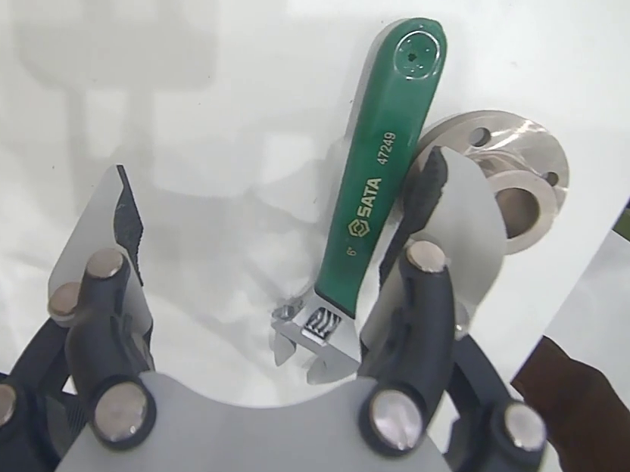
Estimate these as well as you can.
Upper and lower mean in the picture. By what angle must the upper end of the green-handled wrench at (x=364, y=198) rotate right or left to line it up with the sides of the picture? turn it 18 degrees left
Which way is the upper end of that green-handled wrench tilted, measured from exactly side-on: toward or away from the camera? toward the camera
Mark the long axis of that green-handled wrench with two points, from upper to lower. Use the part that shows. (x=421, y=18) and (x=303, y=379)
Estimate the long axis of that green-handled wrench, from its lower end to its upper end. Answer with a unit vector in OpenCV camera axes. [0.23, -0.80, -0.55]
